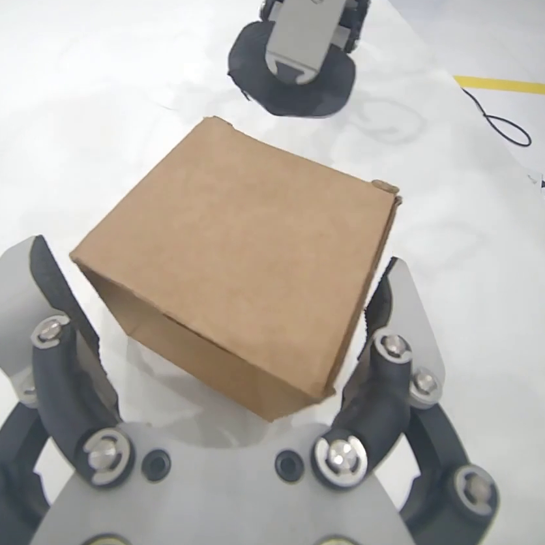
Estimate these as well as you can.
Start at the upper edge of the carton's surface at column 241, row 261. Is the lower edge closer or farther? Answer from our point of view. closer
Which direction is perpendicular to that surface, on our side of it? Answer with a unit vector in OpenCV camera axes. x=0.13, y=-0.49, z=-0.86
